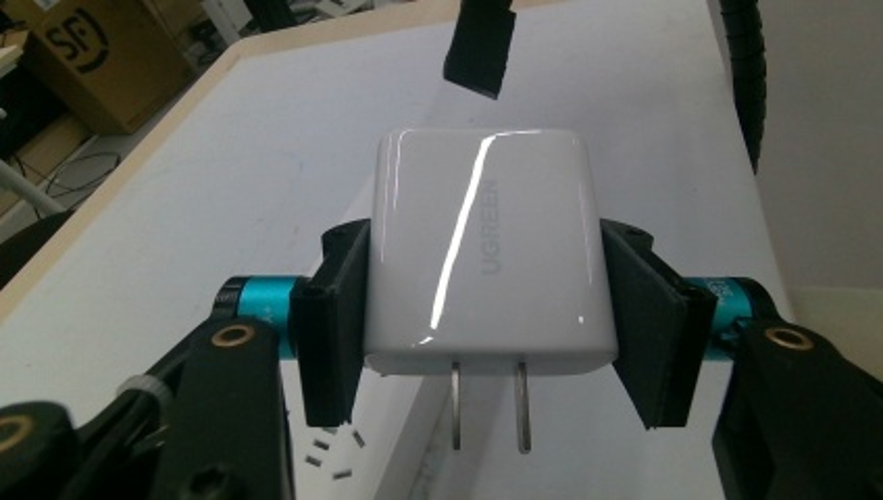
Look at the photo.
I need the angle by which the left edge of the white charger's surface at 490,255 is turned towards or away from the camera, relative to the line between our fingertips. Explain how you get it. Normal (right, down, forward): [0.00, -0.45, -0.89]
Line between the fingertips: [1.00, 0.01, 0.00]
Result: 0 degrees
